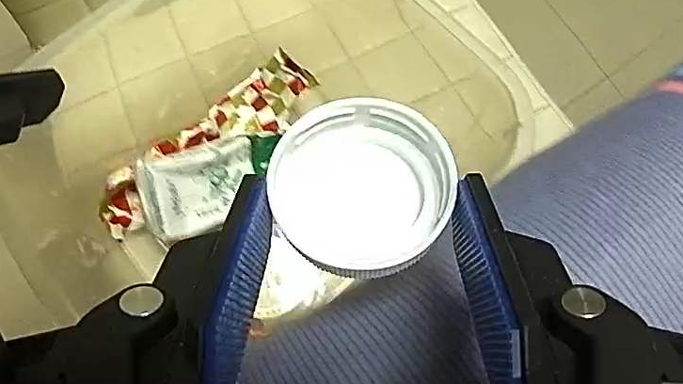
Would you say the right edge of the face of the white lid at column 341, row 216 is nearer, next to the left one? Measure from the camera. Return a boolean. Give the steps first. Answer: Normal (right, down, forward): (-0.14, -0.53, -0.83)
Result: True
